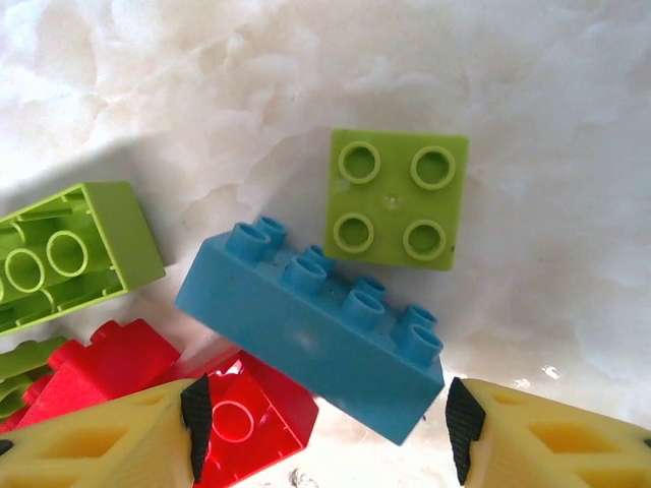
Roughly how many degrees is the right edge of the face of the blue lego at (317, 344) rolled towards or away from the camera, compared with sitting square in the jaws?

10° towards the camera

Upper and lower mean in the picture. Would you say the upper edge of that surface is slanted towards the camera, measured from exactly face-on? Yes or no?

Yes

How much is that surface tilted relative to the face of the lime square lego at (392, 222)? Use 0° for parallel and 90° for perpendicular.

2°

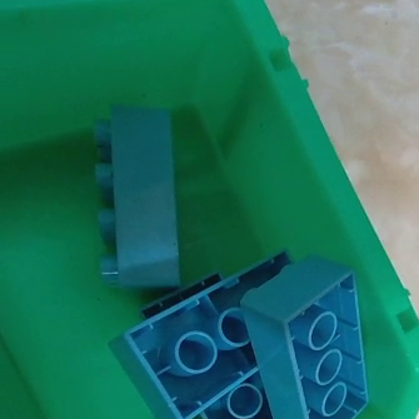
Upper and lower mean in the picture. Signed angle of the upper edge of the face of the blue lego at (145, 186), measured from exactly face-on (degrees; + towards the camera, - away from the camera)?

-16

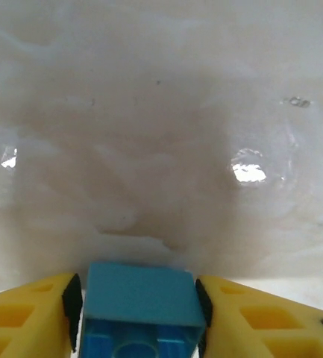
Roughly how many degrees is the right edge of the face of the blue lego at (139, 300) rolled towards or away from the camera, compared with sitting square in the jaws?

7° away from the camera

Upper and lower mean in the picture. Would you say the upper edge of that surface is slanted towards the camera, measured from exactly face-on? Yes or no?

No

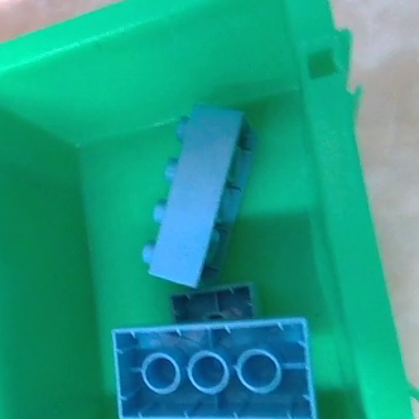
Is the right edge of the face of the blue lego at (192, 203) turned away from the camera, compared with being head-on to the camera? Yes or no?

No

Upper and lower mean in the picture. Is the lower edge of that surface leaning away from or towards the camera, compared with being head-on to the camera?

Towards the camera

